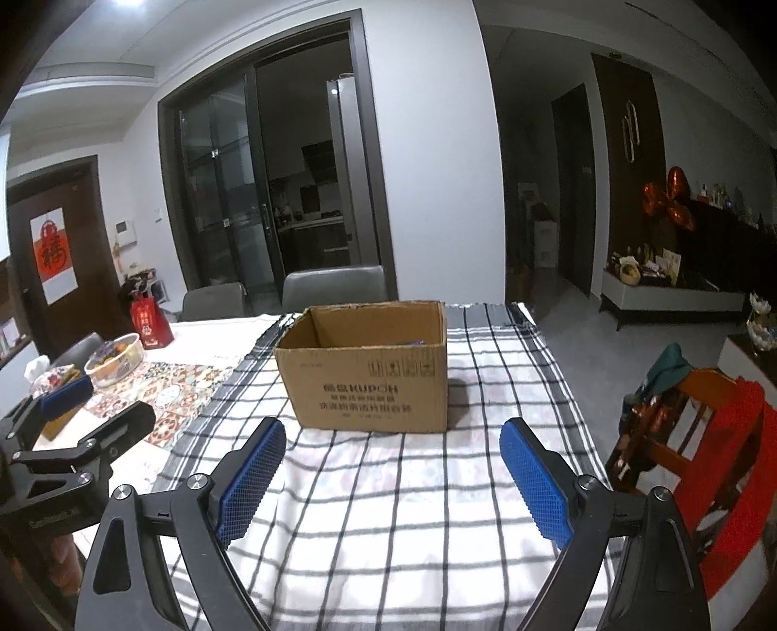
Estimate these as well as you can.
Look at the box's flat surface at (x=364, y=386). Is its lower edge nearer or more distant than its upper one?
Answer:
more distant
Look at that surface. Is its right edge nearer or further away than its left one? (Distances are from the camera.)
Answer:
nearer
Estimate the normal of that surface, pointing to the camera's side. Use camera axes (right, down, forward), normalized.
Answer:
[-0.15, 0.43, -0.89]
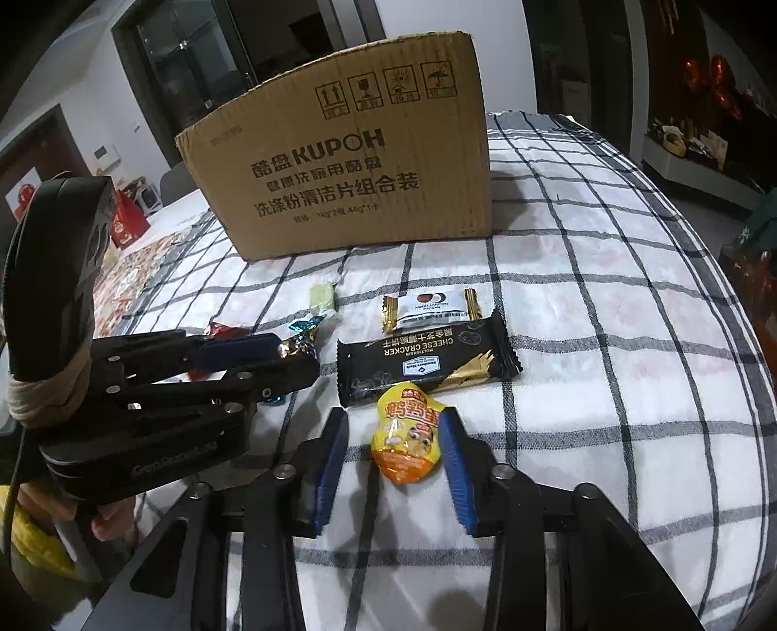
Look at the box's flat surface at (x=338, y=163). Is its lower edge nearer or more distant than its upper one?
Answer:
more distant
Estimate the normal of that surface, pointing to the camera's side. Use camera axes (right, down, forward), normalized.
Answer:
[-0.17, 0.78, -0.61]
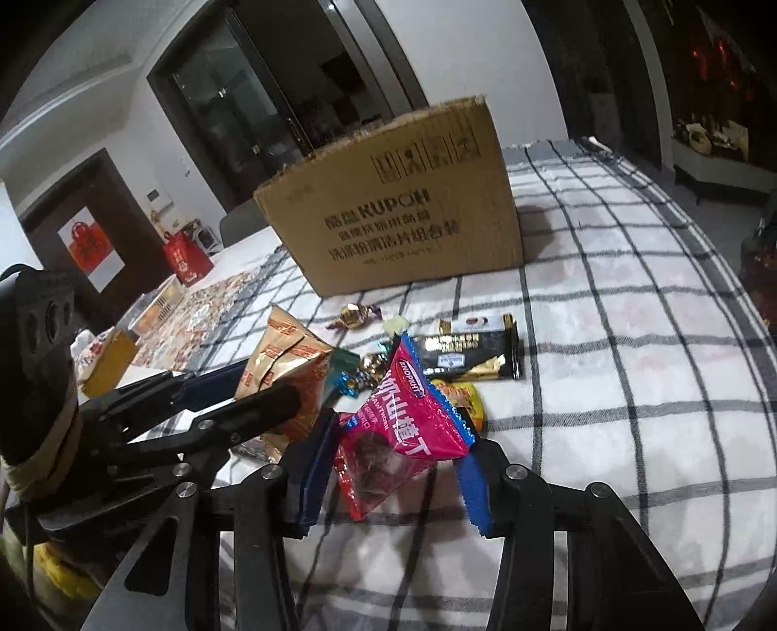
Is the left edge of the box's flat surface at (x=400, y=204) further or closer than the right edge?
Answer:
further
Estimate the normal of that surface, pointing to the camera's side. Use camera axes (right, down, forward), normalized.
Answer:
[-0.26, 0.71, -0.65]
